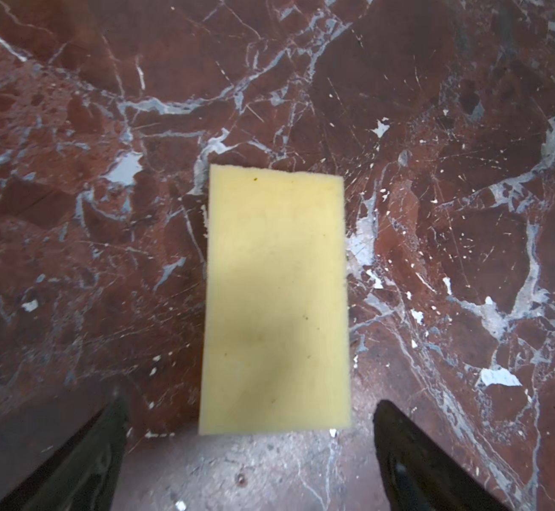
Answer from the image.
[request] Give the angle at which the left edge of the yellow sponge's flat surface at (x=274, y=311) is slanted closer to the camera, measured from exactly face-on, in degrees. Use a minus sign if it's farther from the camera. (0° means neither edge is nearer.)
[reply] 15
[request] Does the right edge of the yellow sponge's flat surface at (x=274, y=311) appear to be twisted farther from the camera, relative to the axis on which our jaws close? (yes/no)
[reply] yes
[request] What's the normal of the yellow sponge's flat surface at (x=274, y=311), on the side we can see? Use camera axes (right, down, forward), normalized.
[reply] [0.28, -0.17, -0.95]
